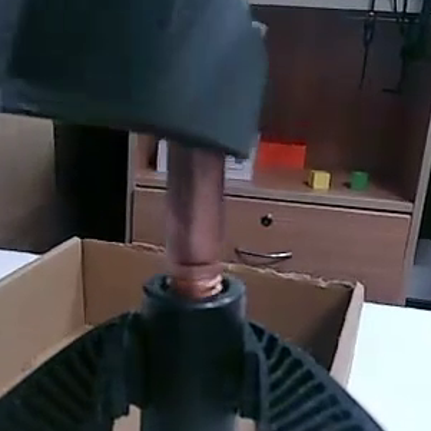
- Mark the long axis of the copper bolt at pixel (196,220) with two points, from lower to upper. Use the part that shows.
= (193,298) and (198,142)
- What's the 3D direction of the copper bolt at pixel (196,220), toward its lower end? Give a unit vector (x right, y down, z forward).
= x=-0.03, y=1.00, z=0.09
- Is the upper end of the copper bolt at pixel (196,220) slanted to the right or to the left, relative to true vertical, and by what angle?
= 1 degree to the left
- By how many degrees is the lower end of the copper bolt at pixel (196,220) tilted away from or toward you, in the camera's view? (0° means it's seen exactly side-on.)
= 6 degrees away from me
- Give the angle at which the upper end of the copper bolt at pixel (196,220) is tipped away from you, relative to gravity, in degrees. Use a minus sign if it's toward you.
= 13
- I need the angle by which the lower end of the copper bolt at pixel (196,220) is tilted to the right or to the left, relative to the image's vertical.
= 2 degrees to the left
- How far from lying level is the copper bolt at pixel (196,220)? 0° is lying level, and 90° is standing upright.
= 77 degrees
